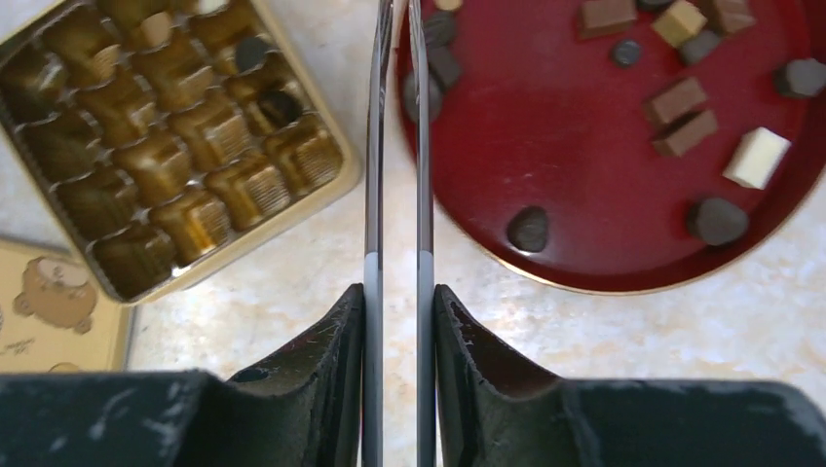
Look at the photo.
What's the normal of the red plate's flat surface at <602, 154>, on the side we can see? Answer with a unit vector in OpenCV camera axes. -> x=-0.03, y=0.04, z=-1.00
